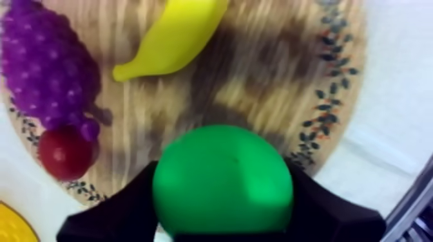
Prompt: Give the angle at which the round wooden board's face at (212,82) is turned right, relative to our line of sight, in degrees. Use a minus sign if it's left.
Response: -5

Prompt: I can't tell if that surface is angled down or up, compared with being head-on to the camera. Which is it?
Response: down

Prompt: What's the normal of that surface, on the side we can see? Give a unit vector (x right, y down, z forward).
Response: [-0.07, 0.36, -0.93]

